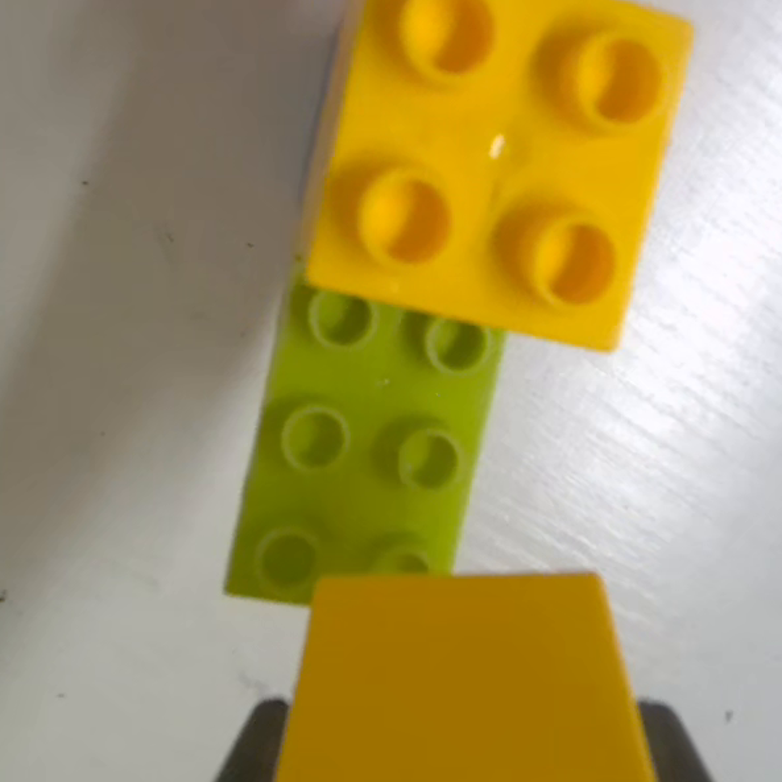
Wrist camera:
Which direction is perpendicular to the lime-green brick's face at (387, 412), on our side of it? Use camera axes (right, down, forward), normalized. [0.04, 0.23, -0.97]
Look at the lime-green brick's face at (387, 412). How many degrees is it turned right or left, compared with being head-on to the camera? Right by 2°.
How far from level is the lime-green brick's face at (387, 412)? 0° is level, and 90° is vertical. 5°.
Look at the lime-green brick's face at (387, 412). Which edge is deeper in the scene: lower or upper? The lower edge.
